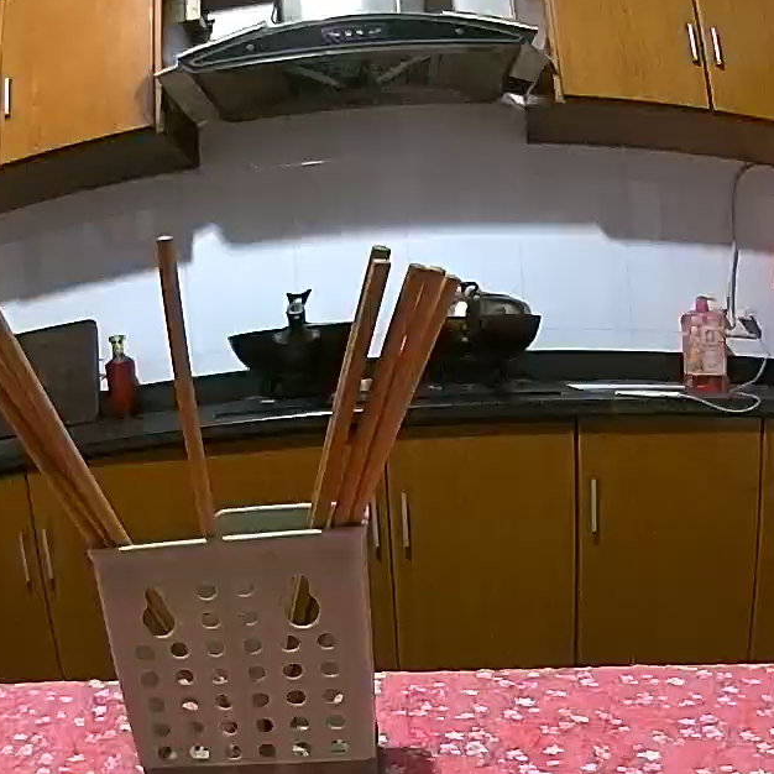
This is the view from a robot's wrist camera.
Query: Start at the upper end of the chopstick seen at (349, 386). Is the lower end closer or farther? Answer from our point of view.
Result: Farther
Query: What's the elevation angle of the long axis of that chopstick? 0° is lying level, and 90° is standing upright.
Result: 65 degrees
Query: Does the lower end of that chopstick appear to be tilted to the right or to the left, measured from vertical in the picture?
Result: Left
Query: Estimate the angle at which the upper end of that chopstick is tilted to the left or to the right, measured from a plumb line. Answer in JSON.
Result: {"direction": "right", "degrees": 16}
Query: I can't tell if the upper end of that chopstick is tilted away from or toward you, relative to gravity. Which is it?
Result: Toward
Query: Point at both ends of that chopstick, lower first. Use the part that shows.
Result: (318, 529) and (383, 246)
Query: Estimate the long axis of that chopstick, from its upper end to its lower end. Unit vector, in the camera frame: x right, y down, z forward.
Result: [-0.22, 0.92, 0.33]
